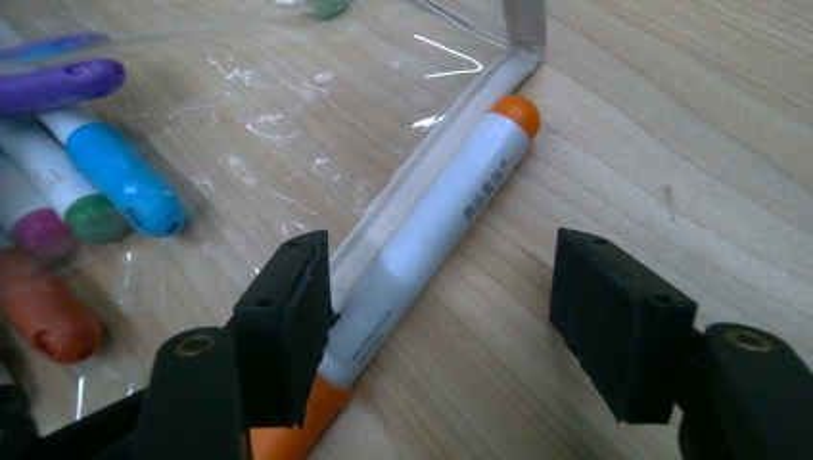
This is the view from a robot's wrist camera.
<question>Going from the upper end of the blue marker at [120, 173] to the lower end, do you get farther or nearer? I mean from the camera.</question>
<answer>nearer</answer>
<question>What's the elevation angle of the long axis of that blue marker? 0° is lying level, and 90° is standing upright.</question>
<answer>5°</answer>
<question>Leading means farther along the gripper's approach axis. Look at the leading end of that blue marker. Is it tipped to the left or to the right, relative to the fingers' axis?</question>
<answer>left</answer>
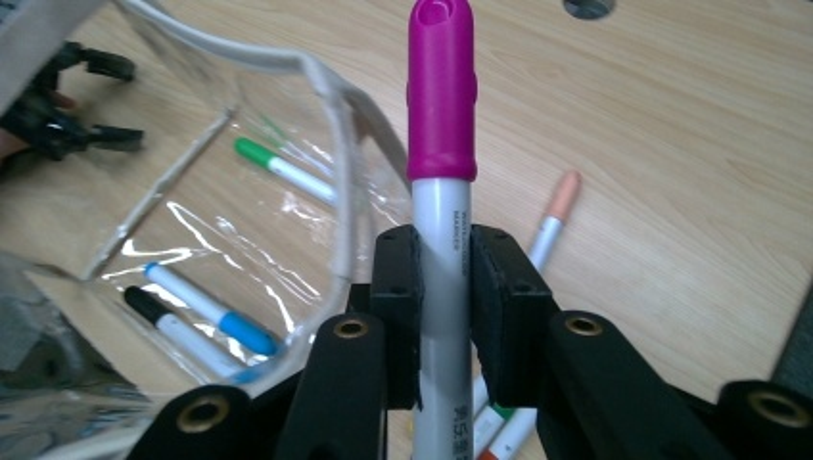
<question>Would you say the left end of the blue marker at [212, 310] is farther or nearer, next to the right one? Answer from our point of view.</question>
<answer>farther</answer>
